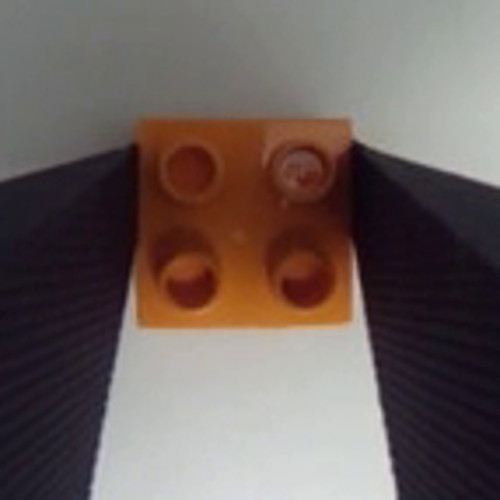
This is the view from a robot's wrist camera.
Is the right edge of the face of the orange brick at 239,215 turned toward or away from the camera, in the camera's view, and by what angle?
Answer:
toward by 2 degrees
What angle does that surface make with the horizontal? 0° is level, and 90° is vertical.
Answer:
9 degrees
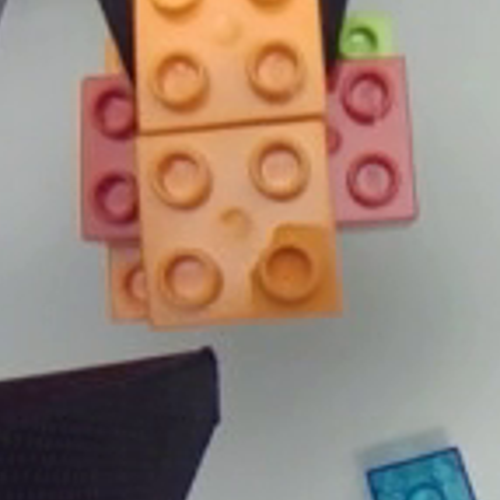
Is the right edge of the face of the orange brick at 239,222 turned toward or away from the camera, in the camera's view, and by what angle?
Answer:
toward by 7 degrees
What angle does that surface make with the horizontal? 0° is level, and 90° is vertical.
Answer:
32 degrees
